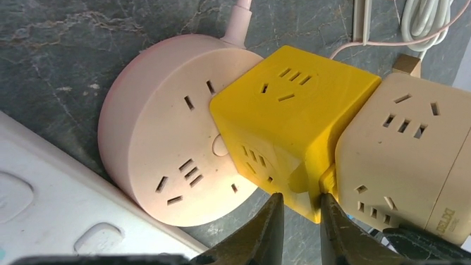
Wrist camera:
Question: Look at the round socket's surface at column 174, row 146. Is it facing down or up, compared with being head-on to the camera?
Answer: Down

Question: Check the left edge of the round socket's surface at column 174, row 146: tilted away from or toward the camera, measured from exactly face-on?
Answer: Toward

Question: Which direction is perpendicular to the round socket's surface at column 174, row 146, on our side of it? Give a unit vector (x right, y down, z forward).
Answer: (0.63, 0.33, -0.70)

